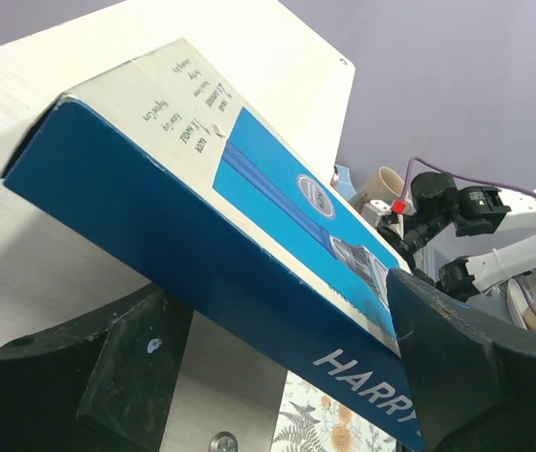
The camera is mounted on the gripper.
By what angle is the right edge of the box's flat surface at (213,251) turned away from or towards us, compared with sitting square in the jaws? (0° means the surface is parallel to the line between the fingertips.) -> 4° away
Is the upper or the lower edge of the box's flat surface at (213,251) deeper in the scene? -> Lower
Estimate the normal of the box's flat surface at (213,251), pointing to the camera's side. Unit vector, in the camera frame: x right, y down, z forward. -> x=0.00, y=0.51, z=-0.86
